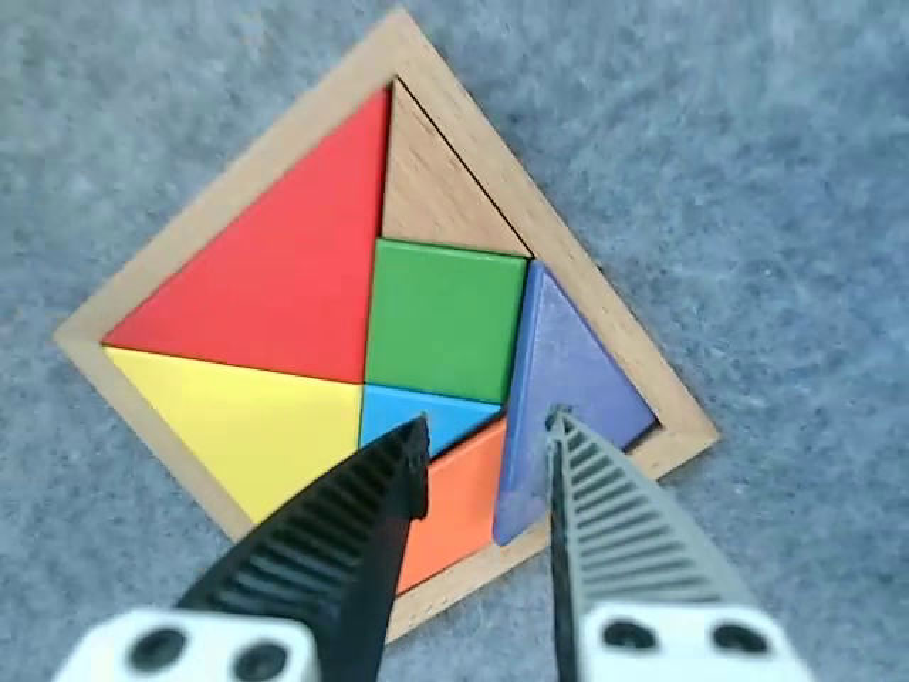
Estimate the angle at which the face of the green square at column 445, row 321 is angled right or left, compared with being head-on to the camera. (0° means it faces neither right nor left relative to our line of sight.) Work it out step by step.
Normal (right, down, forward): (-0.10, 0.24, -0.97)
Result: 7 degrees left.

